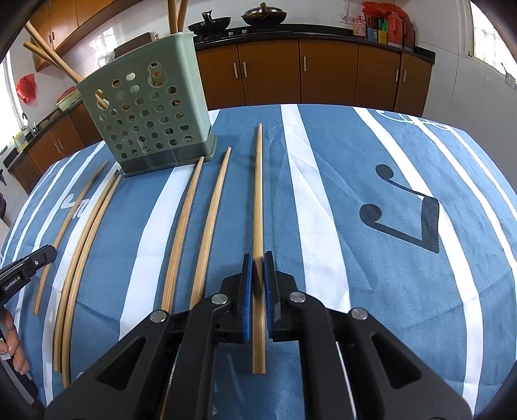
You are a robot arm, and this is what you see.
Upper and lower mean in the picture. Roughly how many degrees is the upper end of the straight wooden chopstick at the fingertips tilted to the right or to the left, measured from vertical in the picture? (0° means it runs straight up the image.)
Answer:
0 degrees.
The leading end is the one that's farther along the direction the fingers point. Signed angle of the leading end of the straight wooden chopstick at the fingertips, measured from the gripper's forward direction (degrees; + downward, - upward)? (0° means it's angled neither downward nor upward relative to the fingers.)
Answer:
-35
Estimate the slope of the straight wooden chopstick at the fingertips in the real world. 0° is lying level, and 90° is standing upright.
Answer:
0 degrees.
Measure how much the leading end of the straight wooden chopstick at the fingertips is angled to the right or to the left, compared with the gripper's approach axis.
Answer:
0 degrees.
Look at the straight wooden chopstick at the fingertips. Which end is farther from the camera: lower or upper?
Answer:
Upper.
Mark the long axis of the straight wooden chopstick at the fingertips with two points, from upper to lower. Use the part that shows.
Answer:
(258, 123) and (258, 373)
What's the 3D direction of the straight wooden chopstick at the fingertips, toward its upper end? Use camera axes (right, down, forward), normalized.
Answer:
(0.00, -0.76, 0.64)
